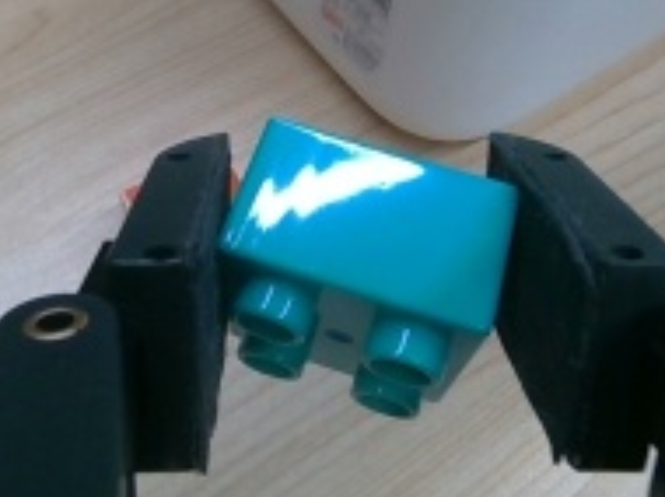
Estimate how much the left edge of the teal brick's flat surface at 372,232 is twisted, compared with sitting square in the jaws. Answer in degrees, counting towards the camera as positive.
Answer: 4
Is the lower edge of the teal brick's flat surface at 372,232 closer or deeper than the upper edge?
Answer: closer
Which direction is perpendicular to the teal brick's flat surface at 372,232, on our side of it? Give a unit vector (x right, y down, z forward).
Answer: [0.12, -0.33, -0.94]
